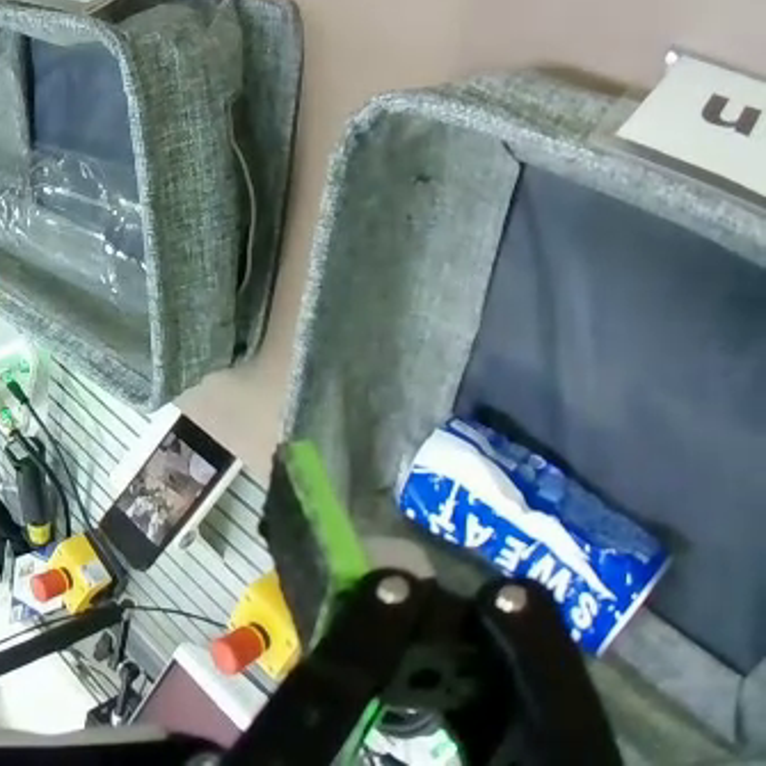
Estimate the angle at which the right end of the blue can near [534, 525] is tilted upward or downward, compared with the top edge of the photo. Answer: 34° down
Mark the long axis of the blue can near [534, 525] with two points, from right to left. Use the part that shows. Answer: [645, 600] and [420, 449]
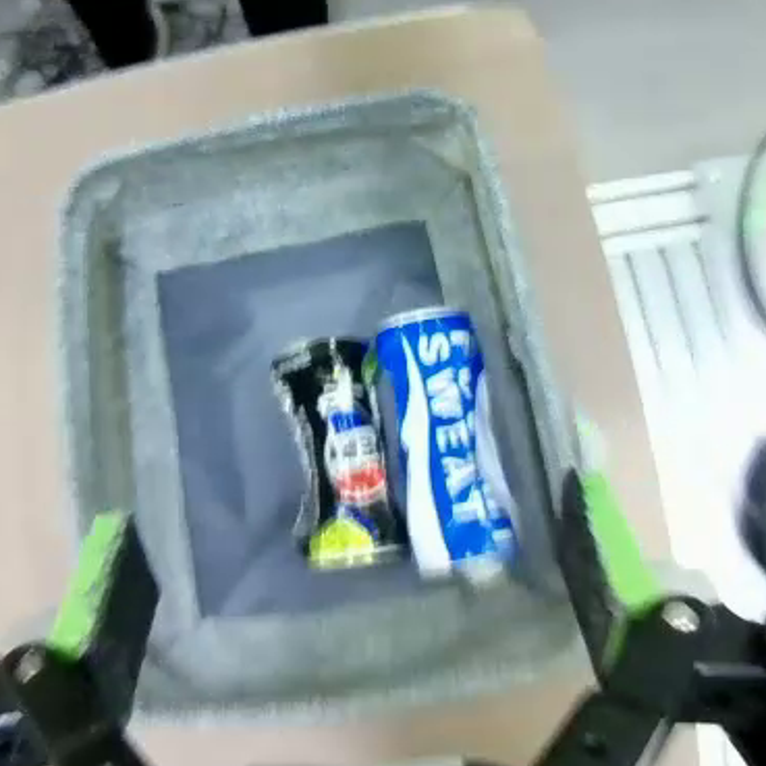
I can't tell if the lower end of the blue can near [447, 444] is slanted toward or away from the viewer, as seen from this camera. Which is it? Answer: toward
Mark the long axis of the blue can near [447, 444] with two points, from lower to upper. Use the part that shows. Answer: [471, 579] and [420, 310]
